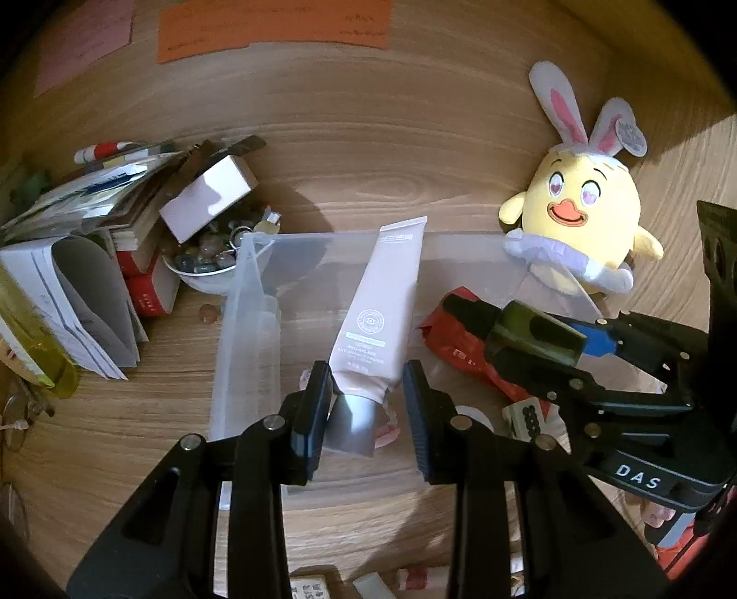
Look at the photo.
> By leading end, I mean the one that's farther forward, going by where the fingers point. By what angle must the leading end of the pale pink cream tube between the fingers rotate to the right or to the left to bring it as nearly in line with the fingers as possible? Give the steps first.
Ends: upper (405, 211); lower (342, 452)
Axis, lower to upper (right, down, forward): (0.23, -0.76, 0.61)
Fingers: (-0.01, -0.27, 0.96)
Result: Turn it left by 16 degrees
